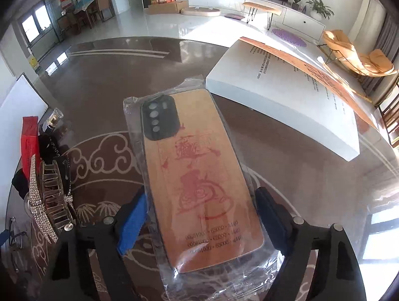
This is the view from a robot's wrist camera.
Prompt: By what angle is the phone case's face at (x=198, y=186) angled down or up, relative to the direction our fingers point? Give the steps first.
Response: Normal (right, down, forward): x=0.00, y=-0.42, z=-0.91
Fingers: x=0.01, y=-0.27, z=0.96
Result: 41° up

